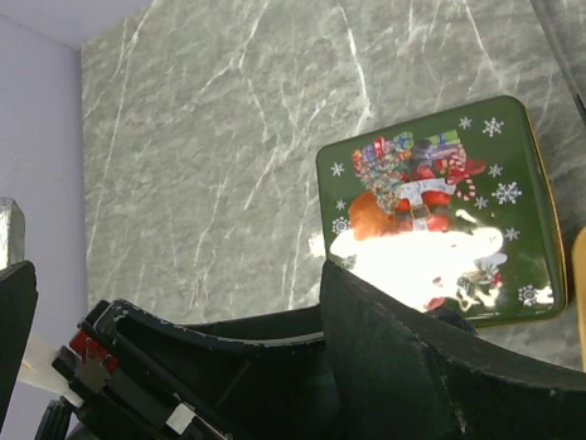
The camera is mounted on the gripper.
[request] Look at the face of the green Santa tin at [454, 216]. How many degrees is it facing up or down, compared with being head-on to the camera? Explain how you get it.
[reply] Normal (right, down, forward): [-0.47, -0.12, -0.87]
Result: up by 7°
